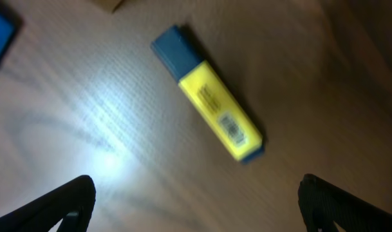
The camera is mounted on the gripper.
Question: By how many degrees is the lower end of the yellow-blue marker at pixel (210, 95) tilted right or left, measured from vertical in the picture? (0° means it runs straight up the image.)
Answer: right by 36°

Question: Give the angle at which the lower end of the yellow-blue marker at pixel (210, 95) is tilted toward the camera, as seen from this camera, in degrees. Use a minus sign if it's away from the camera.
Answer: -6

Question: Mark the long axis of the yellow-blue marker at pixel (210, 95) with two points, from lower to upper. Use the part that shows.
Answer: (255, 157) and (165, 32)

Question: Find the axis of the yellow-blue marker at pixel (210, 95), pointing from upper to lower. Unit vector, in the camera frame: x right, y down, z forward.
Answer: (0.59, 0.80, 0.13)

